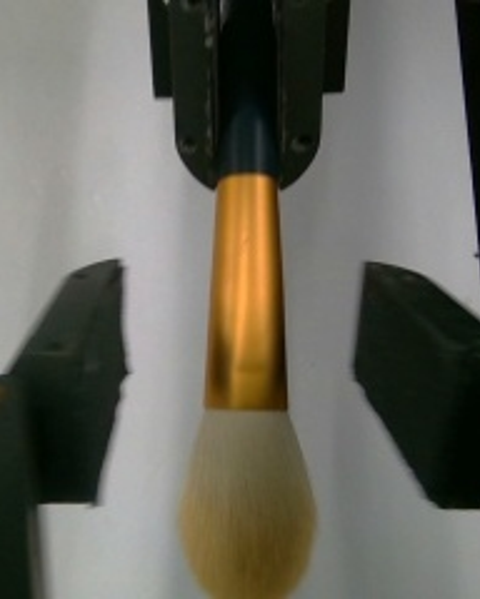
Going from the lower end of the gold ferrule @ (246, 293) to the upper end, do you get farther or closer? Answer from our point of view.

Farther.

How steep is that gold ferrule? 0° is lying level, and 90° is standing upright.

2 degrees.

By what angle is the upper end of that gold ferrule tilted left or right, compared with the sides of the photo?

0 degrees.

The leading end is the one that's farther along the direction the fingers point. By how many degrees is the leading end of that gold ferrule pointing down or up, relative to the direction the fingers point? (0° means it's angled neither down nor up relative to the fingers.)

Up by 60 degrees.

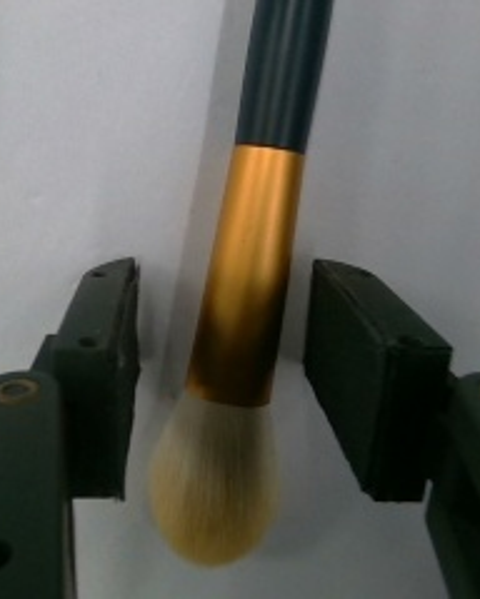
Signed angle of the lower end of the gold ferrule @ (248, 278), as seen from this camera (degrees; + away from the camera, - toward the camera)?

5

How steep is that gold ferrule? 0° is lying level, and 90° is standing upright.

4 degrees.

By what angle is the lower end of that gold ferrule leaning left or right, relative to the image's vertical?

Left by 12 degrees.

